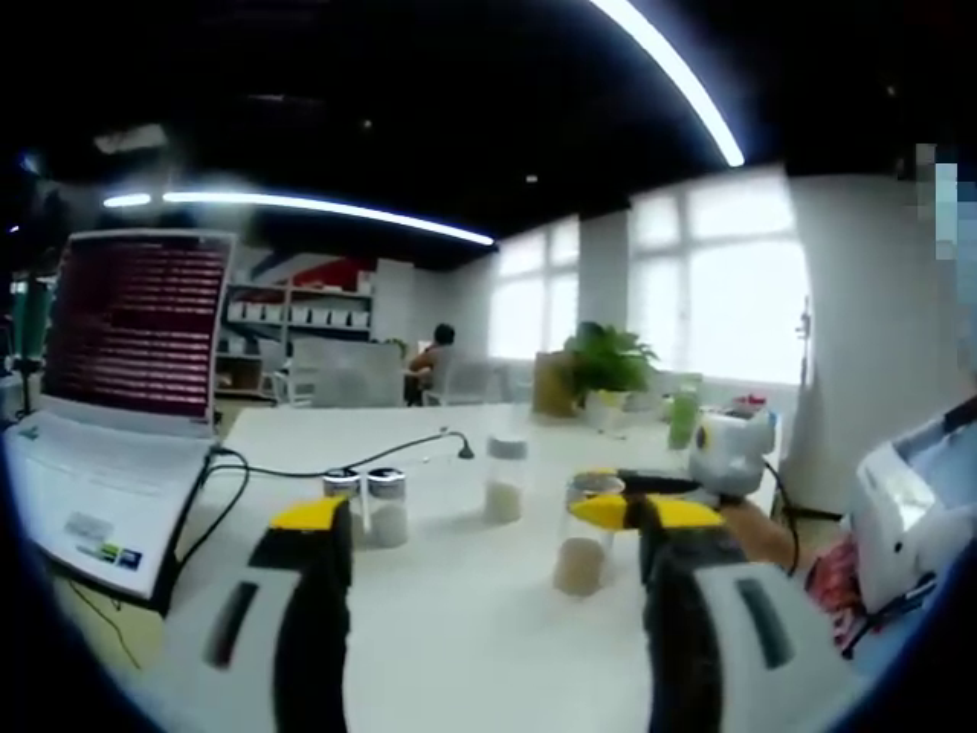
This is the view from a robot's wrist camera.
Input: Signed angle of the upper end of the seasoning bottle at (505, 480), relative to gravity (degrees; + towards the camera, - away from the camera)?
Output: 0
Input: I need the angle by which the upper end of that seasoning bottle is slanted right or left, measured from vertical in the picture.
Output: Right by 6 degrees
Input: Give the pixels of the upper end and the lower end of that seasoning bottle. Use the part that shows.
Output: (510, 438) and (501, 522)
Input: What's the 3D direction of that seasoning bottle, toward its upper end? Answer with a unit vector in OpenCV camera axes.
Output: (0.09, -1.00, -0.04)
